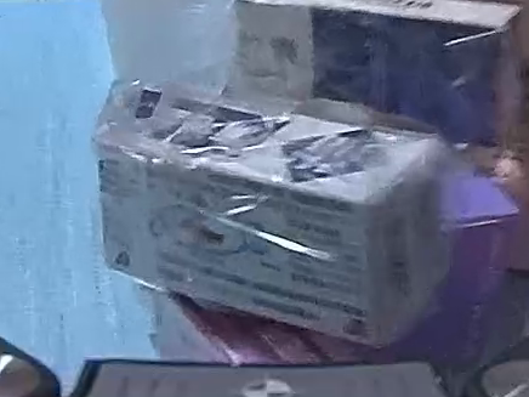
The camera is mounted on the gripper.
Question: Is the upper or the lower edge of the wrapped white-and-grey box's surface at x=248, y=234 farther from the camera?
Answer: Lower

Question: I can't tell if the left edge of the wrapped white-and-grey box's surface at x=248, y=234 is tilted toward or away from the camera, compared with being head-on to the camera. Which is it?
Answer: Away

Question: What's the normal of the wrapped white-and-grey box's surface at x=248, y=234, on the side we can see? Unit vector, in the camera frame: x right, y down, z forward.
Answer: x=-0.45, y=0.44, z=-0.78

